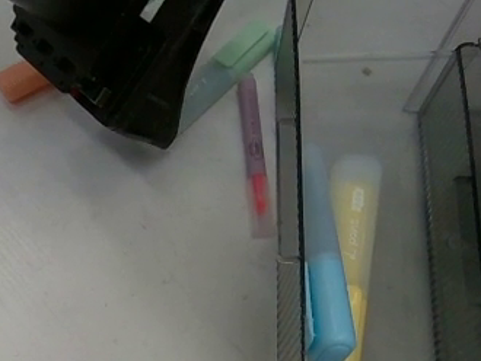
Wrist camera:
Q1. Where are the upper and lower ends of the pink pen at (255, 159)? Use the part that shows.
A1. (245, 75) and (264, 238)

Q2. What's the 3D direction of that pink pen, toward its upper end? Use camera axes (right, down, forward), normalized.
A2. x=-0.12, y=-0.84, z=0.53

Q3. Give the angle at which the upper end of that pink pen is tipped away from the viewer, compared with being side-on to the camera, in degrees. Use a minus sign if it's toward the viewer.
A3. 34

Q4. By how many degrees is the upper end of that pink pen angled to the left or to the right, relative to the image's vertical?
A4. 6° left

